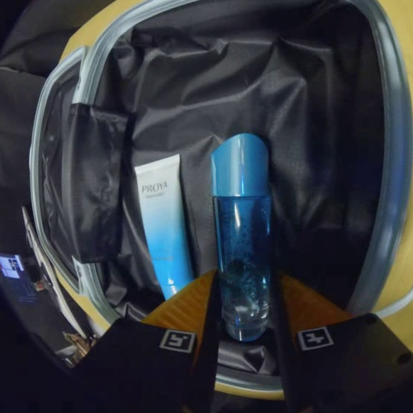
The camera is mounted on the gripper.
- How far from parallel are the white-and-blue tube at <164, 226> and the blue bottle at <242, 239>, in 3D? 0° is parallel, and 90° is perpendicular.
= 11 deg
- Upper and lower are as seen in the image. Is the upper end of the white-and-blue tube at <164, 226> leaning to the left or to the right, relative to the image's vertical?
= left
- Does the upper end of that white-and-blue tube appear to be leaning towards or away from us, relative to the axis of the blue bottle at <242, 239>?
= away
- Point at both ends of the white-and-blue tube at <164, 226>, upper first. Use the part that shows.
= <157, 154> and <180, 297>
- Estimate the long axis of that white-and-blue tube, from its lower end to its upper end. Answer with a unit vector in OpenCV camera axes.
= (-0.14, -0.99, 0.10)
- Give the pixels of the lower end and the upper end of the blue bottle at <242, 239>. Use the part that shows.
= <250, 342> and <235, 134>
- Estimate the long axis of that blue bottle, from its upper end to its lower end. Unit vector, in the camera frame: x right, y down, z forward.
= (0.06, 0.99, 0.08)
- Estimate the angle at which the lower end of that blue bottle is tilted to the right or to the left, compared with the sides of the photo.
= 4 deg right
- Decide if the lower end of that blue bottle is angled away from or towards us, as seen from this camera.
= away
